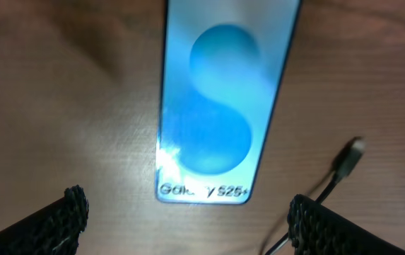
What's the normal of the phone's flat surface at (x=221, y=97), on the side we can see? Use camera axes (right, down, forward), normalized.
x=0.12, y=0.41, z=-0.91
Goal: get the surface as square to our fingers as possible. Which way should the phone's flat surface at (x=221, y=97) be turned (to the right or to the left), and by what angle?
turn it to the left by 3°
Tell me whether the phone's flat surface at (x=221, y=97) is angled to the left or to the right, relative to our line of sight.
to the right
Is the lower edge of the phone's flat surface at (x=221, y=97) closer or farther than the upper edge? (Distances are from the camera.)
farther
